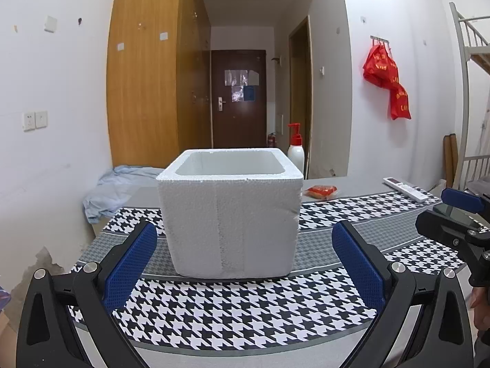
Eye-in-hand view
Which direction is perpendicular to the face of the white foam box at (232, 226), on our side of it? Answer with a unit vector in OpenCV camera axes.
(0.01, 0.36, -0.93)
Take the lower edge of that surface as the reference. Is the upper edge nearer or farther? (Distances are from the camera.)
Nearer
